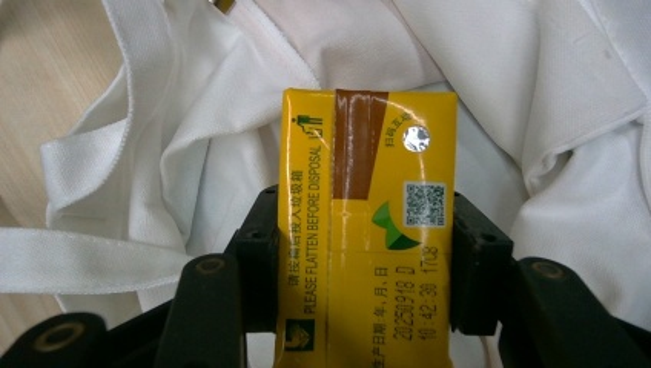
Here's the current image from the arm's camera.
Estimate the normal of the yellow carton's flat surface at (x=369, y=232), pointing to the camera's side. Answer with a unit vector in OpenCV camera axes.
x=-0.03, y=0.02, z=-1.00
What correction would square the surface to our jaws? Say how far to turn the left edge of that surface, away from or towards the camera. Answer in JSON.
{"turn": "towards", "degrees": 2}
